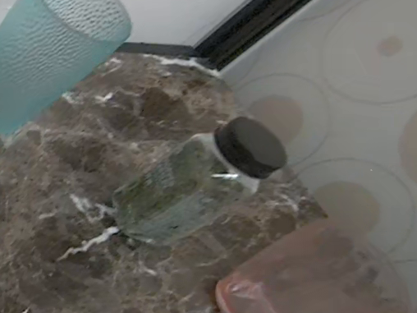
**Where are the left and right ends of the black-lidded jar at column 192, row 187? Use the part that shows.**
column 123, row 235 and column 272, row 131

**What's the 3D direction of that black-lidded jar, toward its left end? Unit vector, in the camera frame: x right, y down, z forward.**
[-0.68, 0.61, 0.41]

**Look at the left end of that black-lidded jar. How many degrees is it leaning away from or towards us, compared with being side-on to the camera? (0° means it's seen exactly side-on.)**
away by 27°

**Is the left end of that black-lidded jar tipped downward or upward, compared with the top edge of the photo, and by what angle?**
down by 35°

